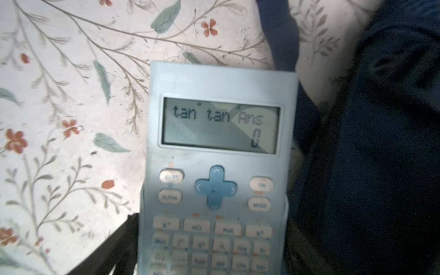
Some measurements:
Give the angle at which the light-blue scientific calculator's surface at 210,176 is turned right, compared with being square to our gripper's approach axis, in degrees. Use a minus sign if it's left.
0

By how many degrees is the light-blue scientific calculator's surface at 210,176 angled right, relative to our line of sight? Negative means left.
0

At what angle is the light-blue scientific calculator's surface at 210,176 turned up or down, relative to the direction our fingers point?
26 degrees up.

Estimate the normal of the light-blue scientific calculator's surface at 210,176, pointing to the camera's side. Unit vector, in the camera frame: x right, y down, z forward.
[0.06, 0.03, -1.00]

